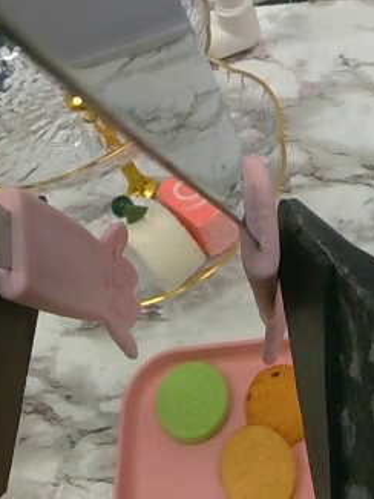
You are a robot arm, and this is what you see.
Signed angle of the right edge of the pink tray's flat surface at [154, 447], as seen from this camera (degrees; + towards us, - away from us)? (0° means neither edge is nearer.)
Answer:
20
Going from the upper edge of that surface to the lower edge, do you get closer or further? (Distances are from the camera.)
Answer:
closer
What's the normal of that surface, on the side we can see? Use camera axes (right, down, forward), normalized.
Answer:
[-0.30, -0.48, -0.82]
